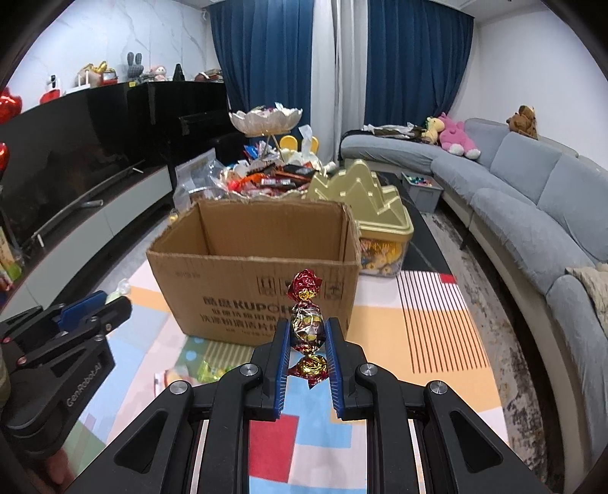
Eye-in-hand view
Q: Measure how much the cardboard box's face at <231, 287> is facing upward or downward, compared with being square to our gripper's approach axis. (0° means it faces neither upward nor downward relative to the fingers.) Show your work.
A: Normal (right, down, forward): (-0.10, 0.55, -0.83)
Fingers: (0.01, -0.20, 0.98)
Result: 22 degrees down
